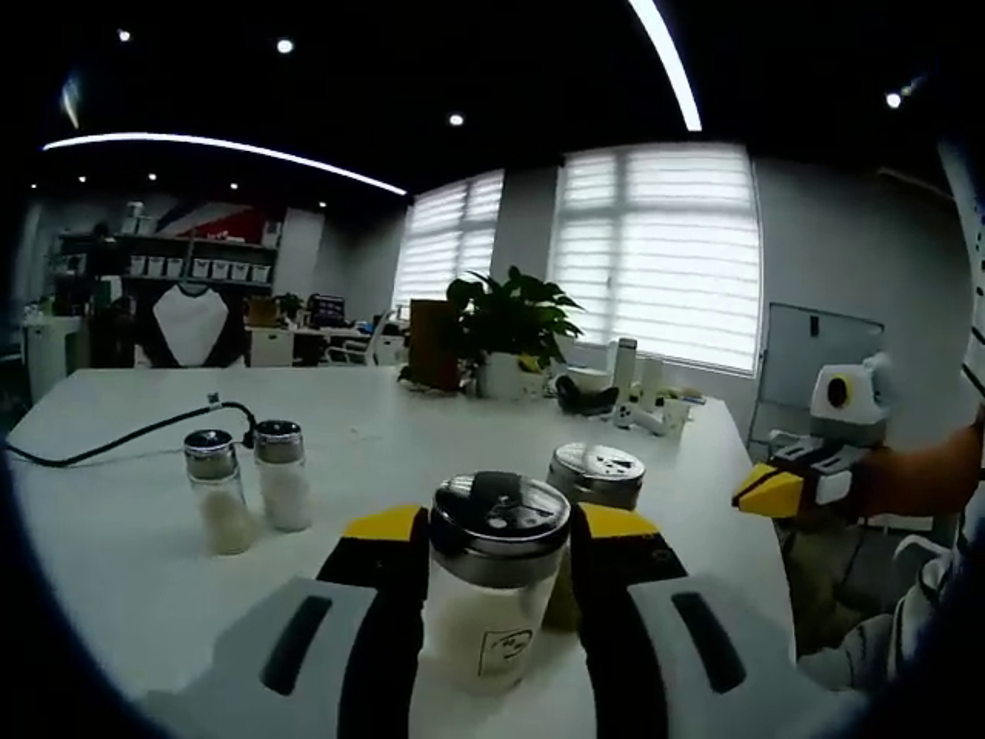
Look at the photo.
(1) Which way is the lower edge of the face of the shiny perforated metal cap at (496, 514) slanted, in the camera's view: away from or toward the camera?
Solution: Toward.
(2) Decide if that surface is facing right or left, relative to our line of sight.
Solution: Right.
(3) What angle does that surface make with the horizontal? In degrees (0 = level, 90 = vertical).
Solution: 1°.
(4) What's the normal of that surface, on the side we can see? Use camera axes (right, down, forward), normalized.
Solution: x=0.12, y=-0.98, z=-0.14
